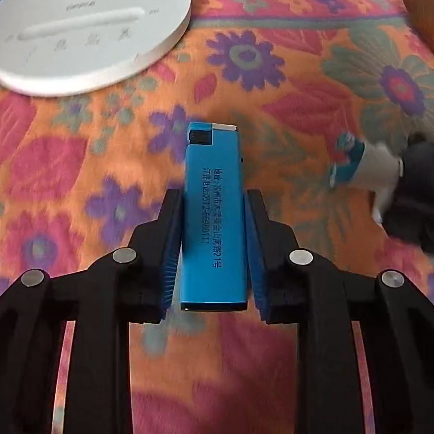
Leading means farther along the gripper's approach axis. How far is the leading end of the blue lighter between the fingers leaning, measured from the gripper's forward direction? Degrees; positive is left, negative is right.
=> 0
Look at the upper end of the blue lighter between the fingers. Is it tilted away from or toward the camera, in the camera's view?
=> away from the camera
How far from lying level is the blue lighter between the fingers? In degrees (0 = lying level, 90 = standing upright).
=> 2°
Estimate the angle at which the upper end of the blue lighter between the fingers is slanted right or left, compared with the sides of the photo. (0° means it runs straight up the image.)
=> 0°
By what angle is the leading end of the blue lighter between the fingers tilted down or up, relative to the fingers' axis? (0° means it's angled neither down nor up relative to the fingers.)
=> 36° up
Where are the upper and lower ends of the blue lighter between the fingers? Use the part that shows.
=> column 212, row 122 and column 214, row 311
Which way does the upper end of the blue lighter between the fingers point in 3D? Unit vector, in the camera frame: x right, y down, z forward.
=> (-0.01, -0.94, 0.35)
